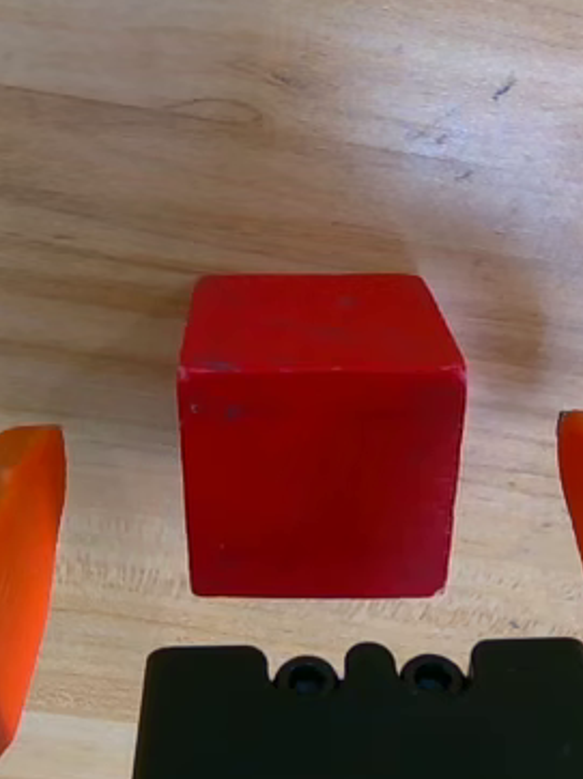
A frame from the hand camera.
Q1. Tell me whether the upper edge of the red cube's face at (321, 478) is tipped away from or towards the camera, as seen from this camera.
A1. Towards.

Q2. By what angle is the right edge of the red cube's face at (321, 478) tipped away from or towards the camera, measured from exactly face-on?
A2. 4 degrees away.

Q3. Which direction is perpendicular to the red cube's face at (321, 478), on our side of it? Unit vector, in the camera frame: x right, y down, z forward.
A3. (0.03, 0.43, -0.90)

